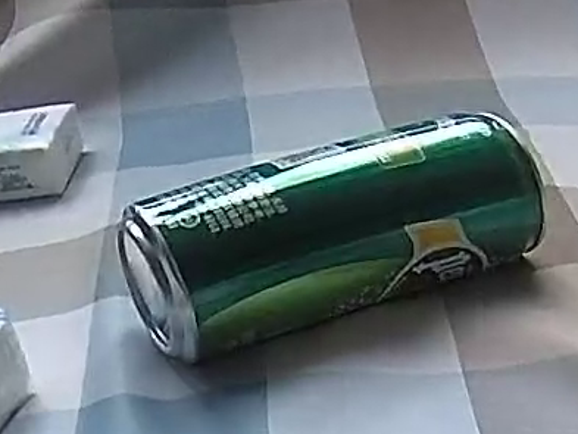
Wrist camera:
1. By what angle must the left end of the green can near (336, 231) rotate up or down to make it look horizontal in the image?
turn it up by 17 degrees
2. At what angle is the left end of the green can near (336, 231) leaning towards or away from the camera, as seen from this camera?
towards by 24 degrees
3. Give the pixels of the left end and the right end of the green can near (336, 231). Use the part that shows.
(132, 299) and (540, 175)
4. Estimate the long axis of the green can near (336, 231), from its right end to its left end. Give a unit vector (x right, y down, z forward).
(-0.88, 0.31, -0.36)
